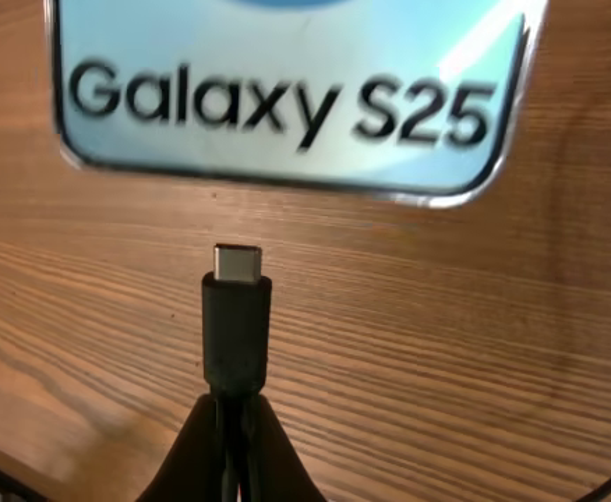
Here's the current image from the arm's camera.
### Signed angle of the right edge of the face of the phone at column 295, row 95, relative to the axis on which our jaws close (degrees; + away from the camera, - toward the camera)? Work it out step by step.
Normal (right, down, forward): [-0.01, 0.27, -0.96]
Line between the fingertips: [0.99, 0.01, 0.15]
Result: -9

